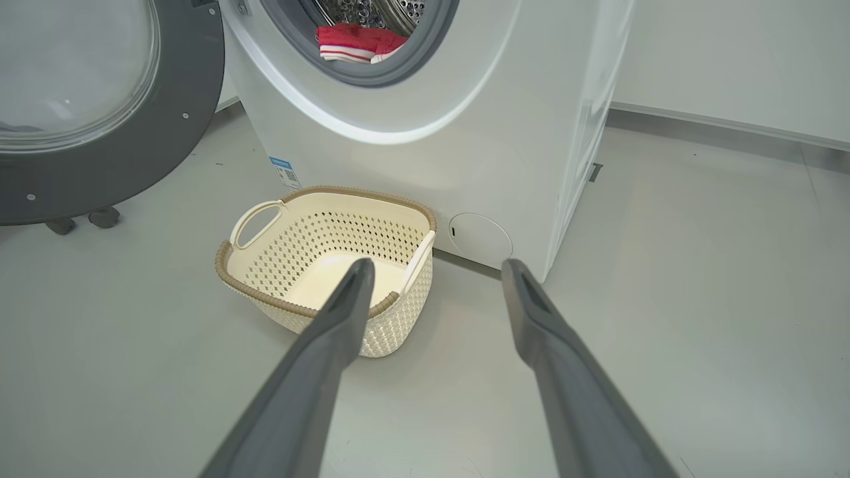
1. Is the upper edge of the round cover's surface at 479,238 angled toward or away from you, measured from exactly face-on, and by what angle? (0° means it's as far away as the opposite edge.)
toward by 44°
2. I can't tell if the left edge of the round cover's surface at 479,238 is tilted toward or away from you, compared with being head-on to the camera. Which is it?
away
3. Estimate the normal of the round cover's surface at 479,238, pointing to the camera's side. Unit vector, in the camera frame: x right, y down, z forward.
[-0.47, 0.65, -0.60]
